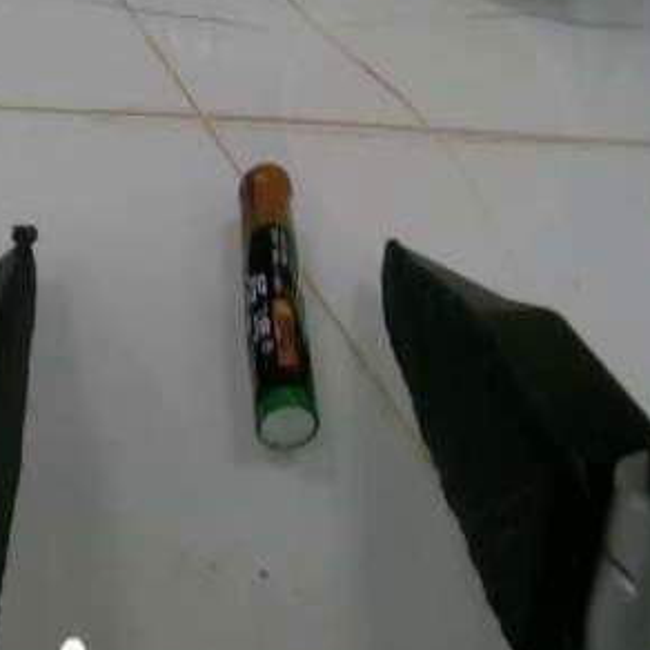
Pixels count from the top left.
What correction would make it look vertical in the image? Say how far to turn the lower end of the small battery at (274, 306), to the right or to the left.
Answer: turn it 5° left
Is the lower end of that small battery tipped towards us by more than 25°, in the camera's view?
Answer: yes
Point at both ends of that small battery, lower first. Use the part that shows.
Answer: (287, 451) and (260, 163)
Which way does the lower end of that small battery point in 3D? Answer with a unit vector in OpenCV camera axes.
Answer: (0.13, 0.75, -0.65)
